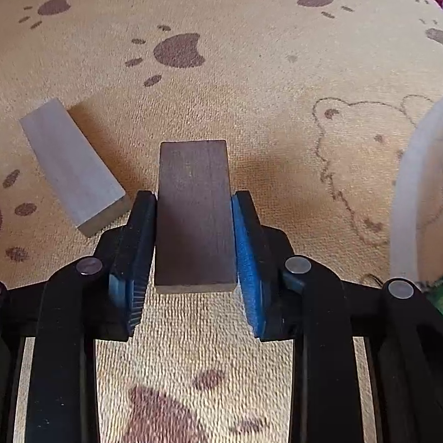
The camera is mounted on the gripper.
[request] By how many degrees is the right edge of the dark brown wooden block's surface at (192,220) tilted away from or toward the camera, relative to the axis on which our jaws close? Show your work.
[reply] Normal (right, down, forward): [0.01, -0.45, -0.89]
Line between the fingertips: [1.00, -0.01, 0.08]
Result: Toward by 3 degrees.
